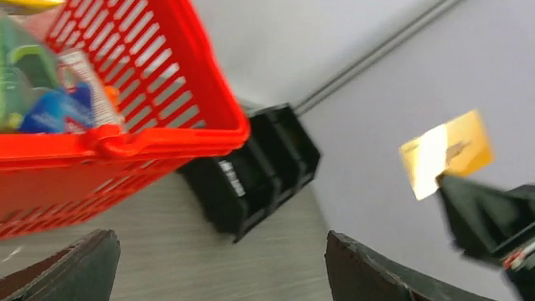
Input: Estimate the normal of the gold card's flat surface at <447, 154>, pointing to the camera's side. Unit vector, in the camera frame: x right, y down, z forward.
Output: (0.17, -0.12, -0.98)
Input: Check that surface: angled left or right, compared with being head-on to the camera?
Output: right
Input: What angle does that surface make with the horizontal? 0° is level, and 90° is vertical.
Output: 50°
